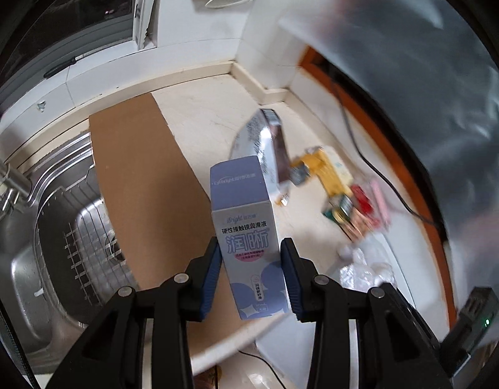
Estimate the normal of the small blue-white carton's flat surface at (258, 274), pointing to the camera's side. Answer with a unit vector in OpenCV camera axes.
x=0.07, y=0.12, z=-0.99

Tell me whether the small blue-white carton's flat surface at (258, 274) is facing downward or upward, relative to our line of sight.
Down

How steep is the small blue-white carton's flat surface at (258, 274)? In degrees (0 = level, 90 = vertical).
35°

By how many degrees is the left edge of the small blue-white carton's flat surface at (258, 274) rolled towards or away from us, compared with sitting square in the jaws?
Towards by 3°

